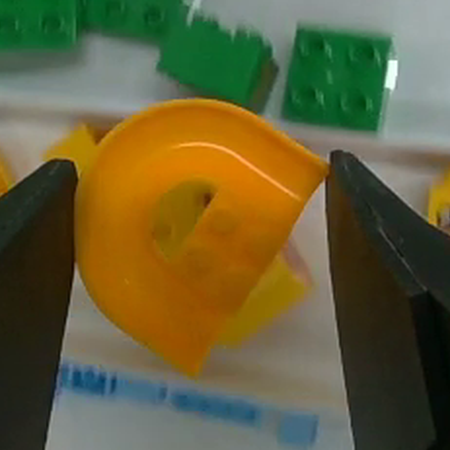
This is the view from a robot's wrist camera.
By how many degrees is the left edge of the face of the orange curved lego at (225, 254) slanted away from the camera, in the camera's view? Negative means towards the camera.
5
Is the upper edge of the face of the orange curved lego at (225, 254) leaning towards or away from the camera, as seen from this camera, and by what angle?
10° towards the camera
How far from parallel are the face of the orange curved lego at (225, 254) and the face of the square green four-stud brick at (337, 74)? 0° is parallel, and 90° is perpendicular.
13°
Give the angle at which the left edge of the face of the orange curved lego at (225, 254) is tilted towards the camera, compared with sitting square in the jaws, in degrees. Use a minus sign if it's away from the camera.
-4
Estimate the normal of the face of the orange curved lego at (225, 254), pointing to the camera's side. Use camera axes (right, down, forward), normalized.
(-0.09, 0.14, -0.99)
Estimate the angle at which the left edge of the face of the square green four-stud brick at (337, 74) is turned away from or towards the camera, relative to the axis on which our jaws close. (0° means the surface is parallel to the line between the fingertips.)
12° away from the camera
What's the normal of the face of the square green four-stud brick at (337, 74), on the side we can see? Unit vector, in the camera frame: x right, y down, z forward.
(-0.22, -0.04, -0.97)
